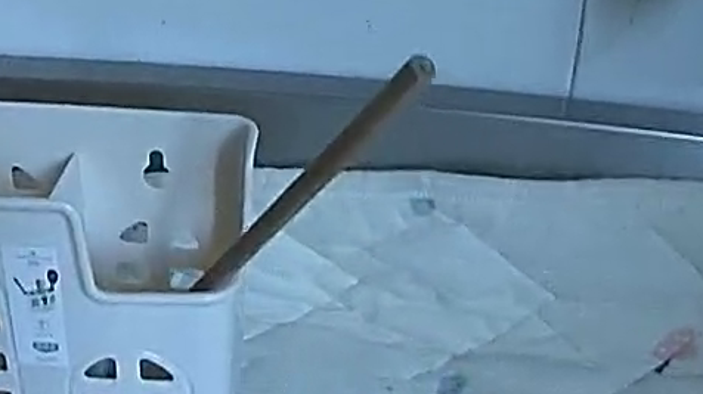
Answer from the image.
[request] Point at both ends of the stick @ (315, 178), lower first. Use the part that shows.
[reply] (199, 294) and (428, 59)
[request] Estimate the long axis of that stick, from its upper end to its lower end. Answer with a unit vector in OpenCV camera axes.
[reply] x=-0.56, y=0.53, z=0.64
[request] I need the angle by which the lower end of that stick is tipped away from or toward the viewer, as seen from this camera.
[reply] Away by 42 deg
